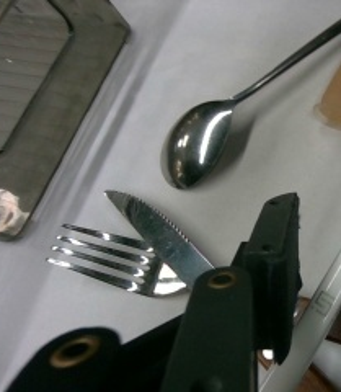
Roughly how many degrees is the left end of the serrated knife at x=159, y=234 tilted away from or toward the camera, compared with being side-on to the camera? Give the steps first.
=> Ends: left x=111, y=188; right x=204, y=277
Axis, right to left (right, down, forward): x=-0.59, y=-0.57, z=0.57
Result: away from the camera by 33 deg
